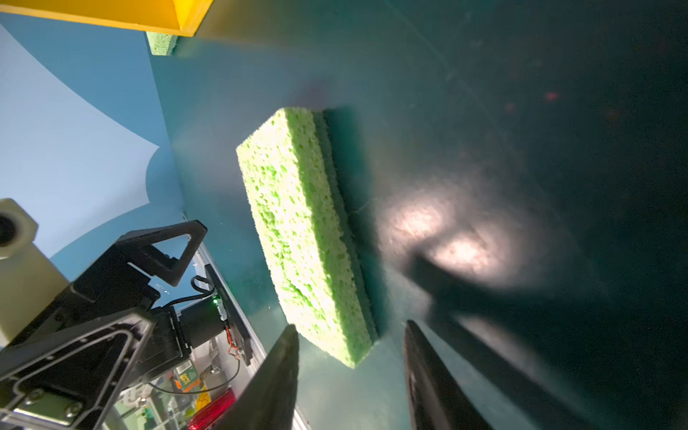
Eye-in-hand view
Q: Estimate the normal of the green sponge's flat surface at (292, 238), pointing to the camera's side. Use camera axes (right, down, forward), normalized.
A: [-0.70, 0.27, -0.66]
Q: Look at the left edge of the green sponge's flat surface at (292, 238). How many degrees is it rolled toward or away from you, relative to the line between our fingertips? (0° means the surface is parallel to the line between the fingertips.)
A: away from me by 45 deg
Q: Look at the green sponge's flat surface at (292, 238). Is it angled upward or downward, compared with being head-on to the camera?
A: downward
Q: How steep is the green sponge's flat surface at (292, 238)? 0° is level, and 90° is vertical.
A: 3 deg
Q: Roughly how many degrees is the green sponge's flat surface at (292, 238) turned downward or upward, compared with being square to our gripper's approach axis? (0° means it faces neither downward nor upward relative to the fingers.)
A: upward by 8 deg
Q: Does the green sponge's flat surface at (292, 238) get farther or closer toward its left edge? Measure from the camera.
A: farther
